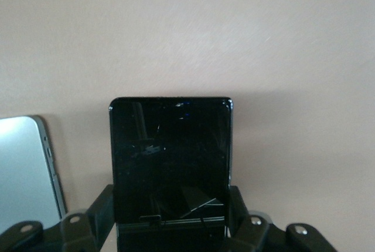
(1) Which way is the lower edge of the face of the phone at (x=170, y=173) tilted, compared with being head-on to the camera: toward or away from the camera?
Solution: Away from the camera.
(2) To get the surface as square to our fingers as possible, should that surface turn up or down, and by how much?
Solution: 0°.
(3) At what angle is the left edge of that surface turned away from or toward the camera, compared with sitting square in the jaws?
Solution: 3° toward the camera.
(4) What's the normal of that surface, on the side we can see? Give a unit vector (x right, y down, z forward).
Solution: x=0.05, y=0.18, z=-0.98
